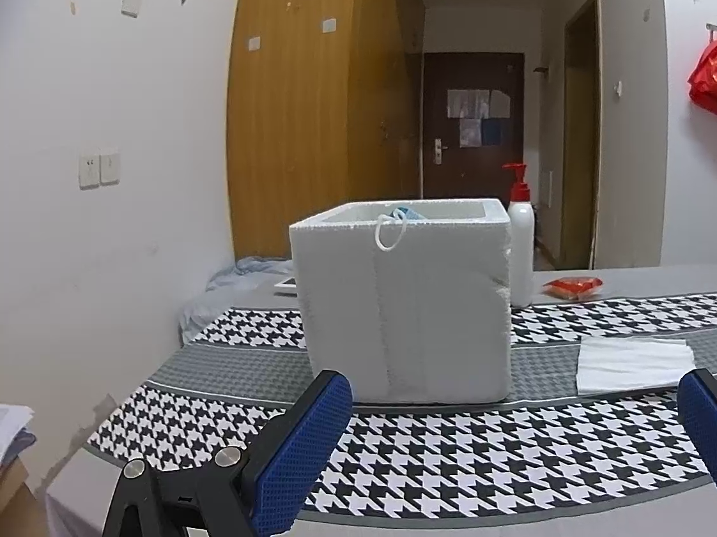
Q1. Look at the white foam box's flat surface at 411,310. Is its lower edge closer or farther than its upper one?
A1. farther

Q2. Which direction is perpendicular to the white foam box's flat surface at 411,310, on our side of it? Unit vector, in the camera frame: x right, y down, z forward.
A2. x=-0.26, y=0.28, z=-0.93

